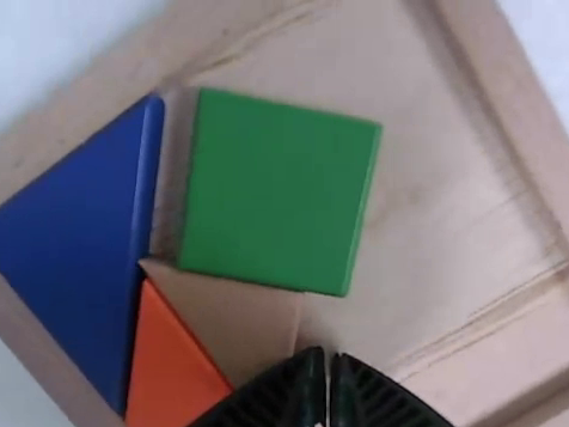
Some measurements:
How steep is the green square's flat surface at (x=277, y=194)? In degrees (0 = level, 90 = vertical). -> 1°
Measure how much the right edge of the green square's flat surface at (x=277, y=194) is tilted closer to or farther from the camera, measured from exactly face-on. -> closer to the camera by 5°
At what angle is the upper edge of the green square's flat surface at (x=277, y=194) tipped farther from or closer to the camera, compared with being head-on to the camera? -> closer to the camera by 4°
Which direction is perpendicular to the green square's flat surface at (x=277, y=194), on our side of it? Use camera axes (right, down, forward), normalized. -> [-0.07, 0.10, -0.99]
